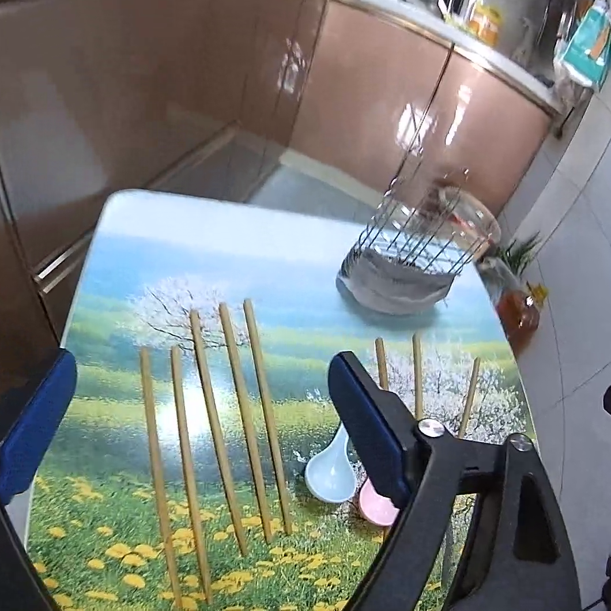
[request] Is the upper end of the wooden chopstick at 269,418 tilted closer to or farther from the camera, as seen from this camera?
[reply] farther
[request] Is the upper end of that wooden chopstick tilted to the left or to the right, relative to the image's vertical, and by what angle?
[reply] 11 degrees left
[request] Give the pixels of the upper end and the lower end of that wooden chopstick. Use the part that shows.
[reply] 246,299 and 289,535
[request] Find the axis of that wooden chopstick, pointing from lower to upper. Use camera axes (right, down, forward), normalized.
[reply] x=-0.27, y=-0.82, z=0.50
